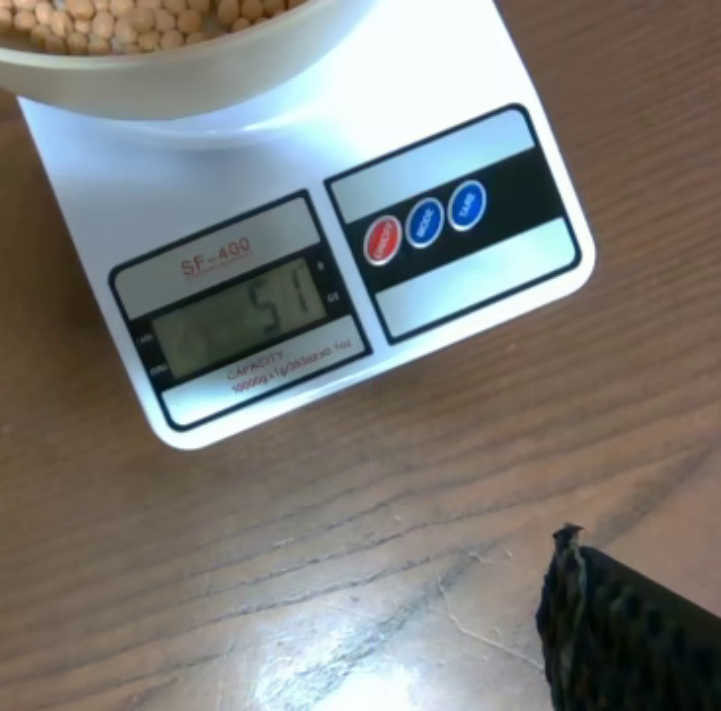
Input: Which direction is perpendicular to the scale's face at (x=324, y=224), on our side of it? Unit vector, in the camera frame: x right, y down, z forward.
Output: (0.18, 0.02, -0.98)
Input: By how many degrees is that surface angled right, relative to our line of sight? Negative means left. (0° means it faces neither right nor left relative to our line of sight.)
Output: 7
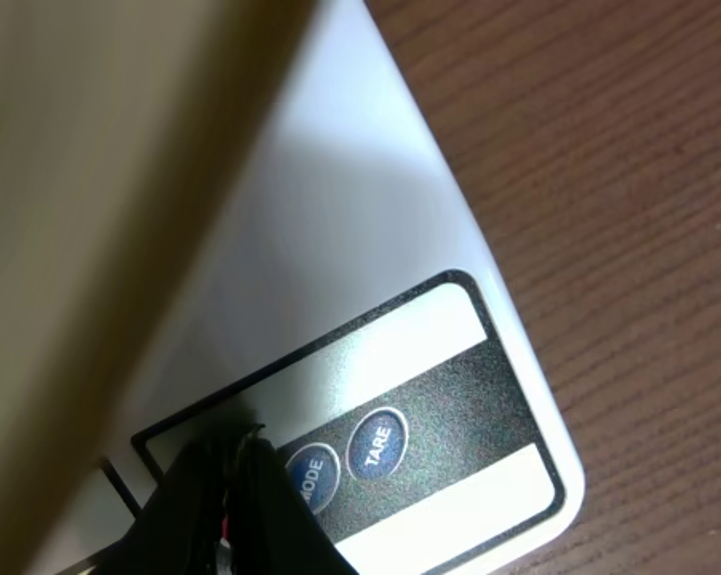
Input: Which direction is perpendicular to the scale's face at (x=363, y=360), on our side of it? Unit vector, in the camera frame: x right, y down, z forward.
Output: (0.28, 0.13, -0.95)
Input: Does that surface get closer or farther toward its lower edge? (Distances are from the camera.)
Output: Farther
